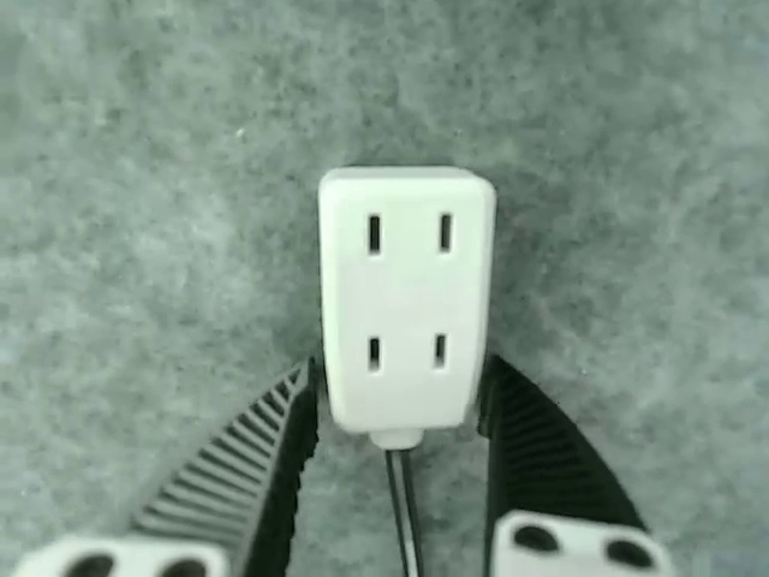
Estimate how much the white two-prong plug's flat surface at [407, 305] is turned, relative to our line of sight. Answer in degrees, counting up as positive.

-19

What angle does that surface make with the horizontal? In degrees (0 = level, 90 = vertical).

1°

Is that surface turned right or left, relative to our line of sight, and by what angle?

right by 7°

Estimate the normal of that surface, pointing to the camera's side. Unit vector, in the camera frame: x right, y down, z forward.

x=0.07, y=0.30, z=-0.95

